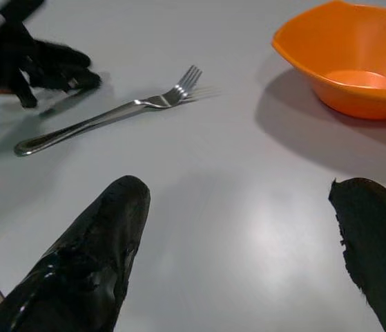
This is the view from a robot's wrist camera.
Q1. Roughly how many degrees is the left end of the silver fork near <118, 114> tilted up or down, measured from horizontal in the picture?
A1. down by 19°

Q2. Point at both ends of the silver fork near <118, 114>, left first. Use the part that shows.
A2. <14, 151> and <206, 84>

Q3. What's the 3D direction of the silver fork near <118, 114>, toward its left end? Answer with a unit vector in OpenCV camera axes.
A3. x=-0.89, y=0.40, z=-0.24

